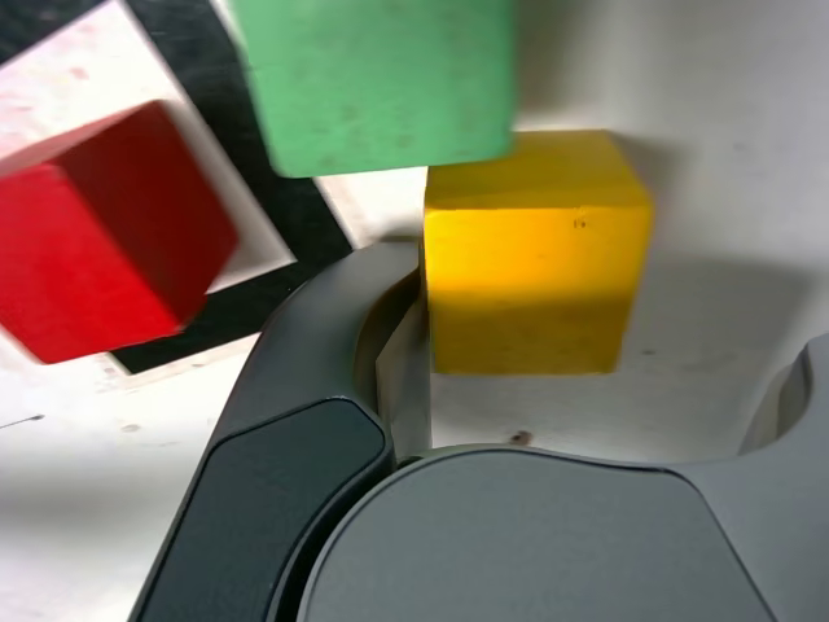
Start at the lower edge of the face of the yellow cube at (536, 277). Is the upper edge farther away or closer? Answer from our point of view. Closer.
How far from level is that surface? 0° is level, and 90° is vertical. 5°.
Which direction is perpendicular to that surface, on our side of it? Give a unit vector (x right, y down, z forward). x=-0.09, y=0.55, z=-0.83
